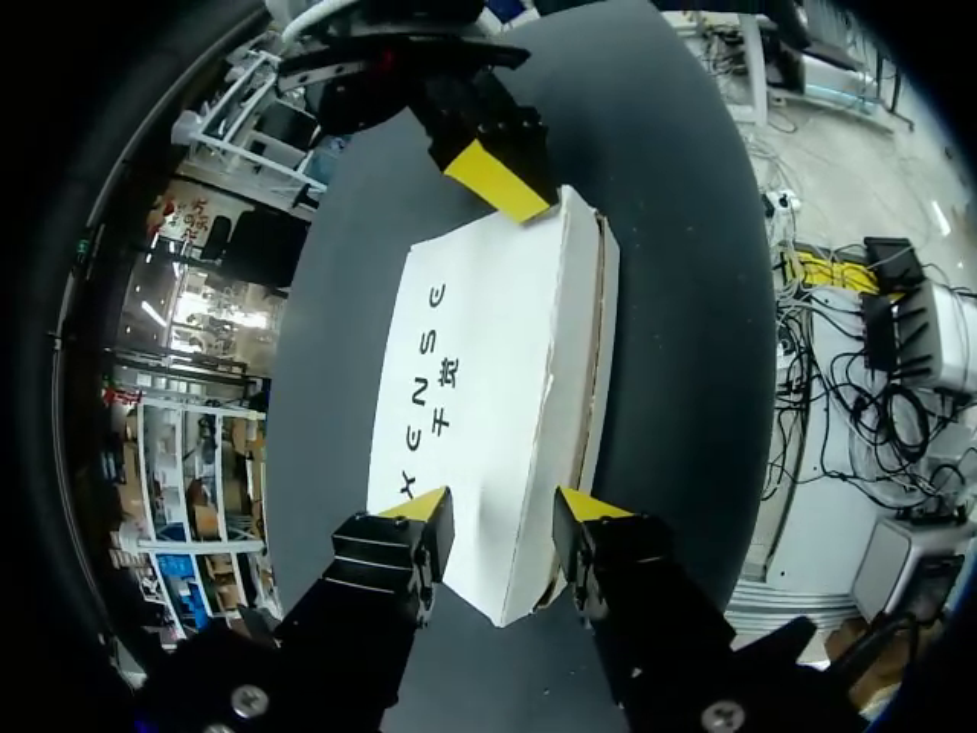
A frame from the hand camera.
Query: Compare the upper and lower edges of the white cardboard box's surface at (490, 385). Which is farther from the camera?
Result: upper
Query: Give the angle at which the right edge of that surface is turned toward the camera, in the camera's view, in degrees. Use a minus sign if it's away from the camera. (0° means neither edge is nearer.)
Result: 43
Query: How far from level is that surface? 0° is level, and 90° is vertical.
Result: 7°
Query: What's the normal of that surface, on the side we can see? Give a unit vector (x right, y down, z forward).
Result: (-0.67, -0.21, -0.71)
